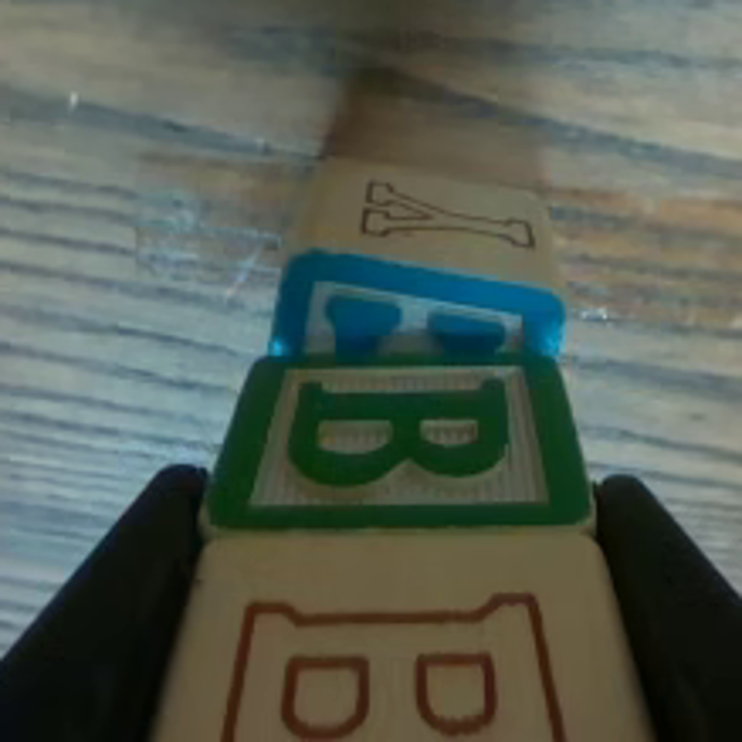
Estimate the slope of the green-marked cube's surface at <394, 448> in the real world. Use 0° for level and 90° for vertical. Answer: 84 degrees
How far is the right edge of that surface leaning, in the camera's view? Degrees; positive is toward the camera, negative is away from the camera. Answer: -1
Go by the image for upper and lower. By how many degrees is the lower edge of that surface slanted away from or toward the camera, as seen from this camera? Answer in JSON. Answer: {"direction": "toward", "degrees": 51}
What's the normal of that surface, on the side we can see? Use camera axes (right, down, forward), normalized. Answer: x=0.00, y=-0.82, z=-0.57
